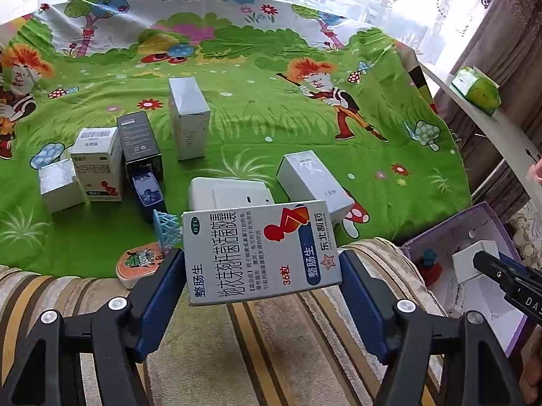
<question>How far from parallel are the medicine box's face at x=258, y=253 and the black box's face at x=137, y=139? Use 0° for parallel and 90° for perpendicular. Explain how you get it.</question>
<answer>Normal (right, down, forward): (0.20, -0.35, -0.92)
Other normal: (0.23, -0.59, -0.78)
Result: 16 degrees</answer>
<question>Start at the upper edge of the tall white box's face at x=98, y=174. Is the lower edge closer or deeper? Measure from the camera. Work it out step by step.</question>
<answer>Normal (right, down, forward): (0.20, 0.78, -0.59)
Result: deeper</answer>
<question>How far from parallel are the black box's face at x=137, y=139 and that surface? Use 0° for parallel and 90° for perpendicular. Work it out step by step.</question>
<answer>Normal (right, down, forward): (0.23, -0.59, -0.78)
Other normal: (0.20, 0.78, -0.59)
Result: 87 degrees</answer>
